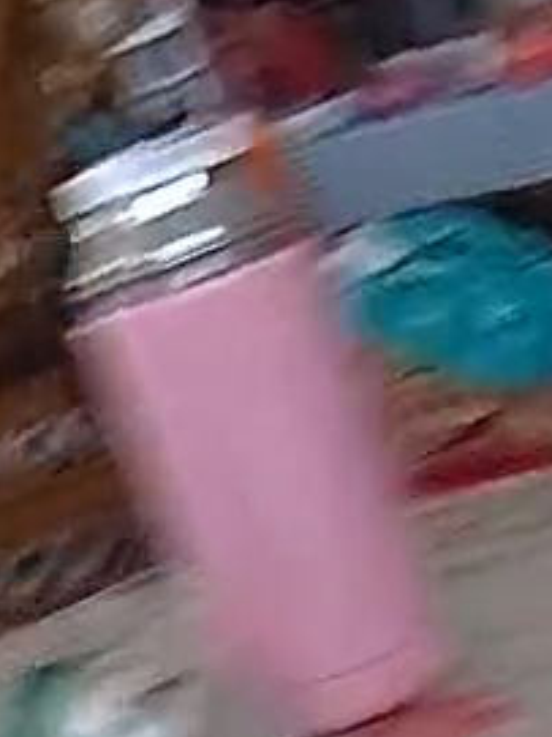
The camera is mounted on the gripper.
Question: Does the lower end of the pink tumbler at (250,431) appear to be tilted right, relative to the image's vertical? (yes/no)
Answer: yes

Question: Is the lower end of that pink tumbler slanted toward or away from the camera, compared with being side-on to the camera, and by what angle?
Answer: away by 8 degrees

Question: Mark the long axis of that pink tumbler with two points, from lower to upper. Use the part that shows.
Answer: (354,725) and (148,140)

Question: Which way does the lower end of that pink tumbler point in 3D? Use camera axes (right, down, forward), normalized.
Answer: [0.32, 0.94, 0.10]

